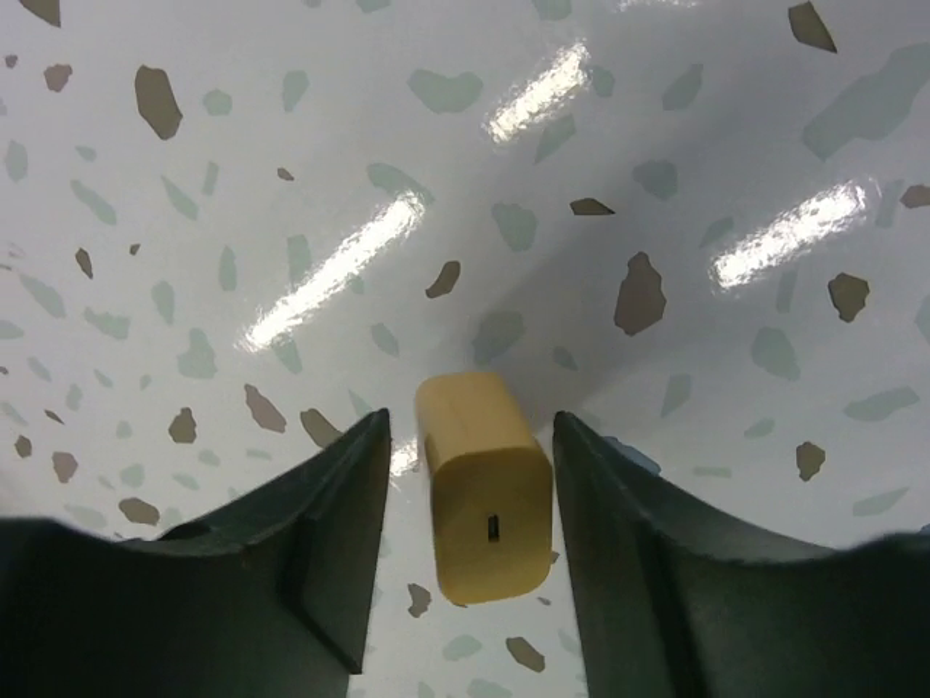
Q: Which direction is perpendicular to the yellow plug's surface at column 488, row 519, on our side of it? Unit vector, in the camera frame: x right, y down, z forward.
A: x=0.18, y=0.31, z=-0.93
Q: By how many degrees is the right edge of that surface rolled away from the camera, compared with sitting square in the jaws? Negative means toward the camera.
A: 12
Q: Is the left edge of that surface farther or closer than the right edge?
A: closer
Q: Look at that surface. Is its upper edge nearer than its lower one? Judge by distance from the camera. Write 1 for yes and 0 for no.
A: 1
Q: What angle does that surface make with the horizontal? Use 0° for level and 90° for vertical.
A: 27 deg
